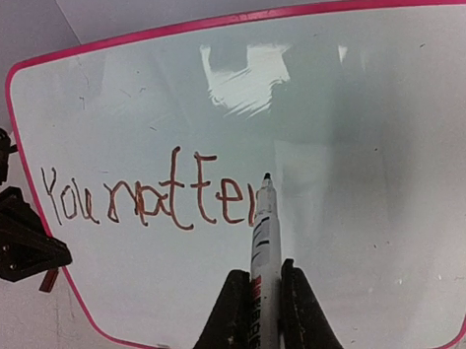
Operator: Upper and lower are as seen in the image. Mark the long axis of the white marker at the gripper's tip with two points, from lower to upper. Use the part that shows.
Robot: column 266, row 348 and column 266, row 173
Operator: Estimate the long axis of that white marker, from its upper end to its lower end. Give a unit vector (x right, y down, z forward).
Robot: (-0.10, 0.33, -0.94)
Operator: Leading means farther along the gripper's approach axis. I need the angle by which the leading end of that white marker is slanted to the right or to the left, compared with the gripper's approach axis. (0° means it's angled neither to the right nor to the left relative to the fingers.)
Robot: 1° right
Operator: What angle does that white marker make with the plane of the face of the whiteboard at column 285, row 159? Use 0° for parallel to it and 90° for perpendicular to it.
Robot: 81°
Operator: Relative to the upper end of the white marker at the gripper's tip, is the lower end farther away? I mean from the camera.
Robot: no
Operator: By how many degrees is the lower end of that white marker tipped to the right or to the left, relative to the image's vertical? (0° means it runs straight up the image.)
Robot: 0°
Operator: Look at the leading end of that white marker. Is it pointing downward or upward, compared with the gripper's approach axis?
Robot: down
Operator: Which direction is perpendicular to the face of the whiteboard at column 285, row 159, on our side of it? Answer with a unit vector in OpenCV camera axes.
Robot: (-0.23, 0.40, -0.89)
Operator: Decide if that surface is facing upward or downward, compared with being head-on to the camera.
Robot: down
